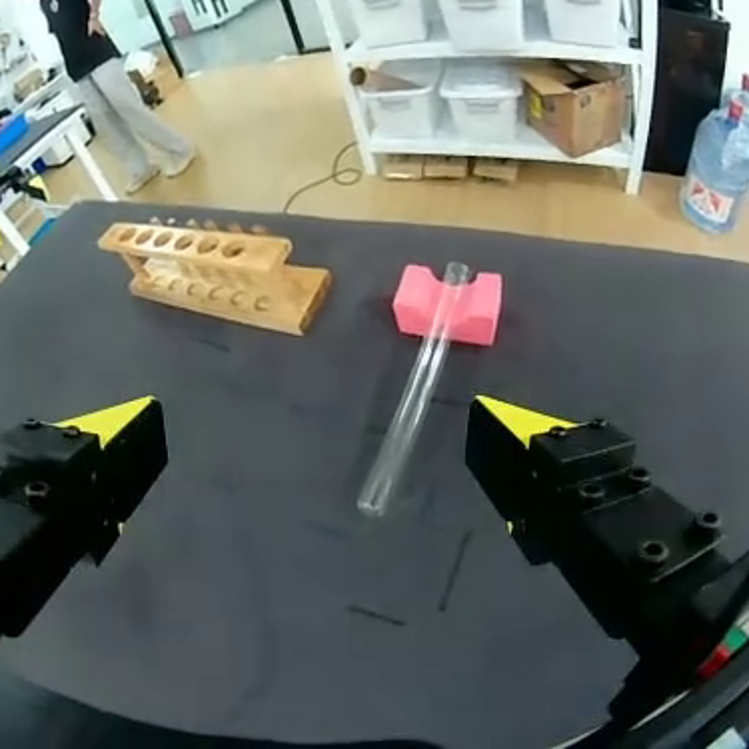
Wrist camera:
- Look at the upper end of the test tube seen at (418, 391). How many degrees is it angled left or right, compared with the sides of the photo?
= 20 deg right
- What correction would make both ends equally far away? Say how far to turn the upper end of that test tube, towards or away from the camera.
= turn it 12 deg towards the camera
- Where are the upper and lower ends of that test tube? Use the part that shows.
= (461, 263) and (367, 515)
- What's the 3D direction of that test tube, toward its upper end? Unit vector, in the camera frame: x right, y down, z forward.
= [0.36, -0.92, 0.19]
